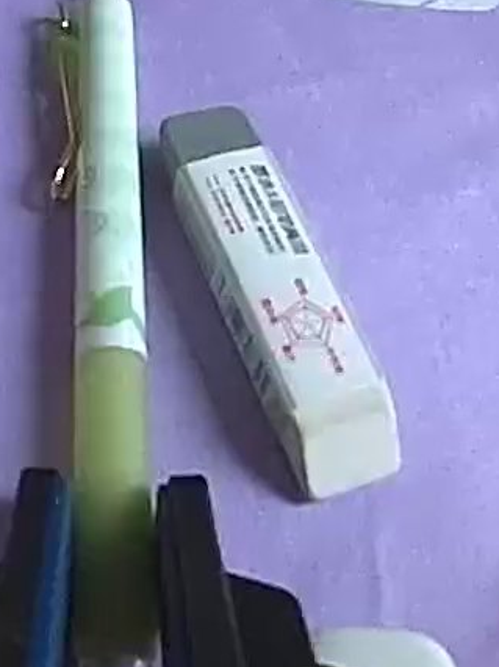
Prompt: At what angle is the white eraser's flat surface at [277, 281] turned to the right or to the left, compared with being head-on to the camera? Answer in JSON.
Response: {"direction": "right", "degrees": 14}

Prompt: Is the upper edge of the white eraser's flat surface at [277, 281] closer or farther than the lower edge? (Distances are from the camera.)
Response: farther

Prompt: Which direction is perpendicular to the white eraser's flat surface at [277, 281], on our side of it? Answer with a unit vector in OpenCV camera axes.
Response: x=0.19, y=-0.47, z=-0.86

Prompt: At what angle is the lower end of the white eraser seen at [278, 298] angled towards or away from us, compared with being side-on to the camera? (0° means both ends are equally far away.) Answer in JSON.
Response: {"direction": "towards", "degrees": 23}

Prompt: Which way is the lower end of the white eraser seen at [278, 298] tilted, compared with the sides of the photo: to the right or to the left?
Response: right

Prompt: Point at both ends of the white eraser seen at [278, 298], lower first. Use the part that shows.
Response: [362, 490] and [190, 107]

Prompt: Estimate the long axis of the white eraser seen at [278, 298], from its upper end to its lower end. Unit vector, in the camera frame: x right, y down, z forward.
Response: x=0.37, y=0.86, z=-0.36

